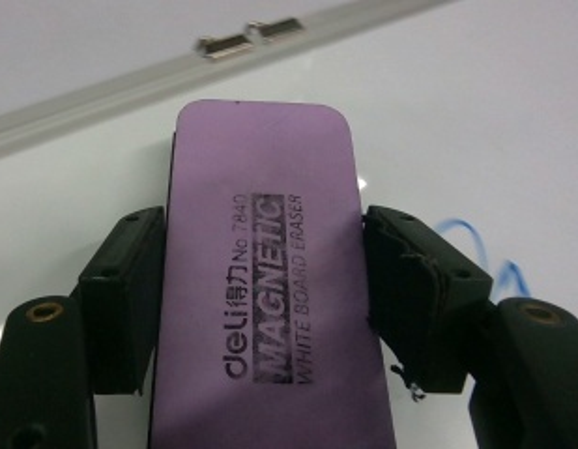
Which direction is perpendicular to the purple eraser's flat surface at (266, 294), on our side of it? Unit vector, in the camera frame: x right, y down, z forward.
(0.18, -0.44, -0.88)

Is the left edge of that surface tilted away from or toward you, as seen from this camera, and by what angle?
toward me by 8°

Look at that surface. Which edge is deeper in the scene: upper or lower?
the upper edge

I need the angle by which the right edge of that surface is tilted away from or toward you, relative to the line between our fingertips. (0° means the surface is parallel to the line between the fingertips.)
away from me by 2°

